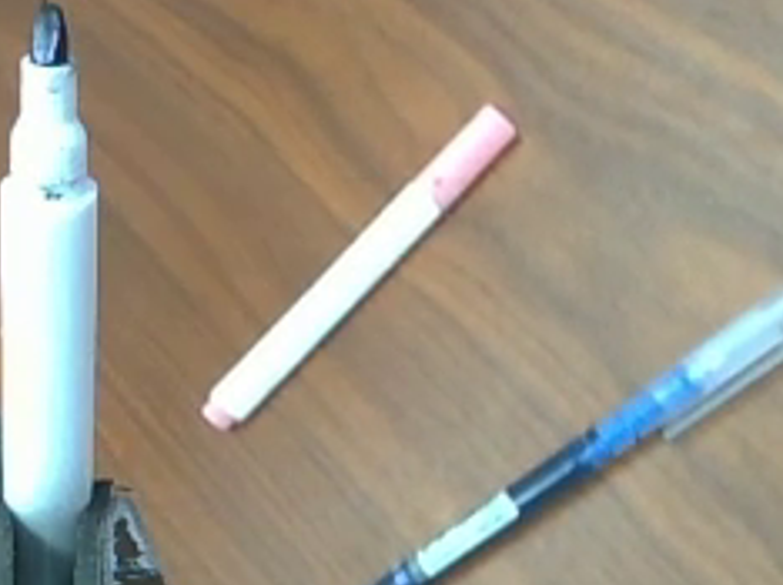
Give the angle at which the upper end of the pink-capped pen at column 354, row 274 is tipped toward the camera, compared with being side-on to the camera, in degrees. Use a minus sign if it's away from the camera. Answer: 7
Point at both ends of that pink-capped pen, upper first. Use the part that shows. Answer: column 504, row 117 and column 211, row 422
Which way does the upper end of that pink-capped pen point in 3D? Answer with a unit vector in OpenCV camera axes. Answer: [0.68, -0.72, -0.11]
